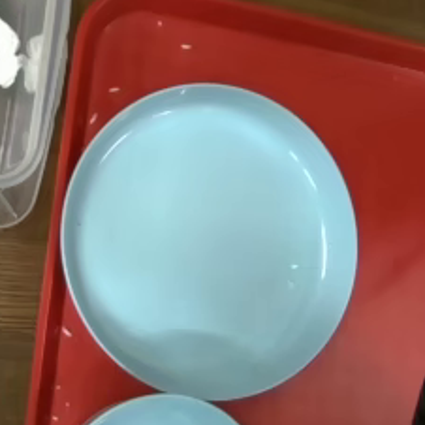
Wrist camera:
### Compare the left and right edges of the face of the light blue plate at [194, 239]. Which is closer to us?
left

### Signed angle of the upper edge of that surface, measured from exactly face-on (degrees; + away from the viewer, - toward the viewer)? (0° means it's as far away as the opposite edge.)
3

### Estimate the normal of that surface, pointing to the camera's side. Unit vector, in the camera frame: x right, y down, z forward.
[0.37, -0.08, -0.92]

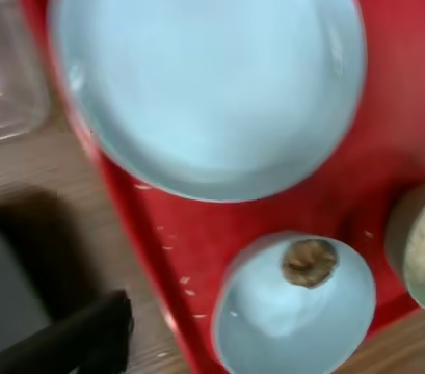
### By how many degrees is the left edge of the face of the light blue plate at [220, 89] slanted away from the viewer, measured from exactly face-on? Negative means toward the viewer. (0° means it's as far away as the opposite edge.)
-9

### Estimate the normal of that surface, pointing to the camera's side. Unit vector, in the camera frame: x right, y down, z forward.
[0.12, 0.23, -0.97]

